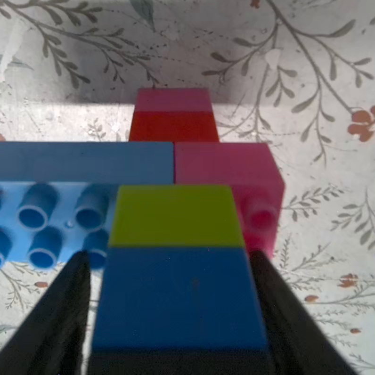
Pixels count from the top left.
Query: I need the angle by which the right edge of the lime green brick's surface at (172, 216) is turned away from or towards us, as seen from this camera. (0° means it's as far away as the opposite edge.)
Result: Away from us by 3°
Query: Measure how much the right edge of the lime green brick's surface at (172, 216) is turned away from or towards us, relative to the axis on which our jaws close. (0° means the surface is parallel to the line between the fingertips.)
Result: Away from us by 2°
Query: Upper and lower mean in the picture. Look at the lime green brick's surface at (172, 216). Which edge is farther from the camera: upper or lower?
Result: The upper edge
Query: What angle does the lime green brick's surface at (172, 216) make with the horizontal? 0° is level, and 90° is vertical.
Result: 88°
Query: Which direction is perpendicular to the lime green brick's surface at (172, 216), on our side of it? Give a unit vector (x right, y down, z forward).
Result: [0.07, -0.72, -0.69]
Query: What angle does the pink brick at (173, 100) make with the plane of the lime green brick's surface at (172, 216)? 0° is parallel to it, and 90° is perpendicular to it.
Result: 2°
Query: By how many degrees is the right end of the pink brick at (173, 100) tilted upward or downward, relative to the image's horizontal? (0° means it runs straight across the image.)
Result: Upward by 1°
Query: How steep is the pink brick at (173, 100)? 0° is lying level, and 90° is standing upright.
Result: 4°
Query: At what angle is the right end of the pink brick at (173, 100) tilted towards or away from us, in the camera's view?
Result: Away from us by 4°
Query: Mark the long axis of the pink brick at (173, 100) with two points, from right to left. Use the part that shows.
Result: (211, 99) and (134, 101)
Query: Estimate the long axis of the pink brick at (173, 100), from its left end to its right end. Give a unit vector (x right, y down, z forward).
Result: [0.99, -0.04, 0.10]
